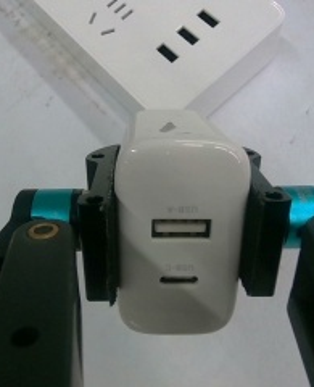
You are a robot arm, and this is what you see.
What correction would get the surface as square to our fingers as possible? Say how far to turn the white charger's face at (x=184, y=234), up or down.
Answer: 0°.
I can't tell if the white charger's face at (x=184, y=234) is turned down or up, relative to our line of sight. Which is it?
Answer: Down.
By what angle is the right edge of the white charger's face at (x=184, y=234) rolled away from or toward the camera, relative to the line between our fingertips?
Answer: Toward the camera by 1°.
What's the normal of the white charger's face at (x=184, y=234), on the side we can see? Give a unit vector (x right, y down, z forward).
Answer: (0.03, 0.31, -0.95)
